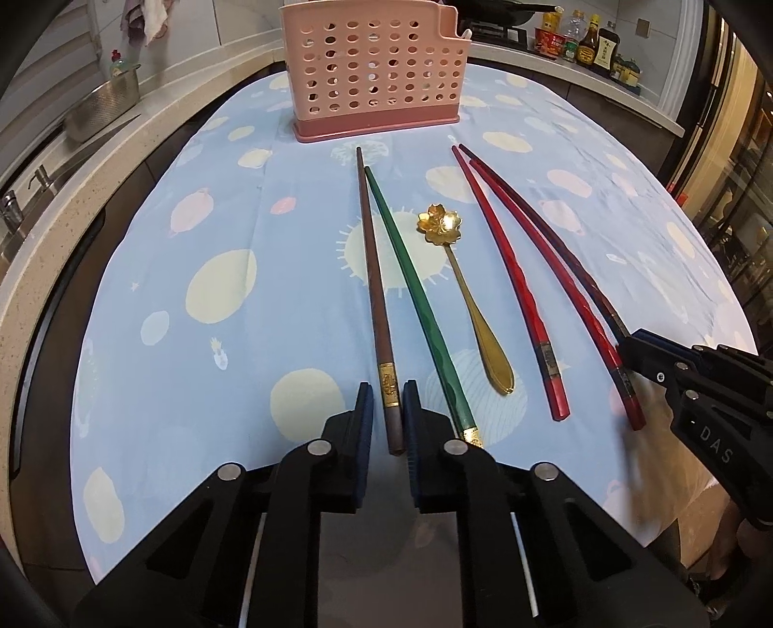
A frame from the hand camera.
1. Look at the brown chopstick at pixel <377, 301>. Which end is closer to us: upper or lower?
The lower end.
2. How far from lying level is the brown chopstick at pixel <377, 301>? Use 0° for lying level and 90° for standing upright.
0 degrees.
